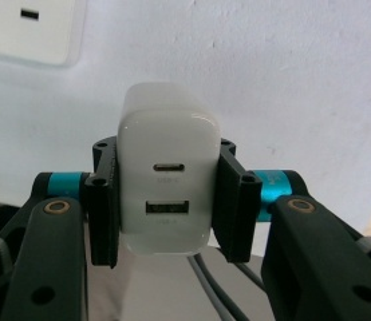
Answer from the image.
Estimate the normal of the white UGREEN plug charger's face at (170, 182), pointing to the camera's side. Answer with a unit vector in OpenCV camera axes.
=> [0.16, 0.35, -0.92]
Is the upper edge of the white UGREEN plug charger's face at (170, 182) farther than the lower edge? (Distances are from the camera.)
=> no
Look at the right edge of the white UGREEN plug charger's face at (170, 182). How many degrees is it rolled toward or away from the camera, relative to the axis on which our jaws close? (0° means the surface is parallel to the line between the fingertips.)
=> 0°
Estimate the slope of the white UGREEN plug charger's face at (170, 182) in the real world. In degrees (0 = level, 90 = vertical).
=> 6°
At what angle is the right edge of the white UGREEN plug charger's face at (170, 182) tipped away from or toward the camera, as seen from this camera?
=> 7° away
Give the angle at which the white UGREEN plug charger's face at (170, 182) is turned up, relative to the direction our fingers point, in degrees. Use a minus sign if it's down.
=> -3
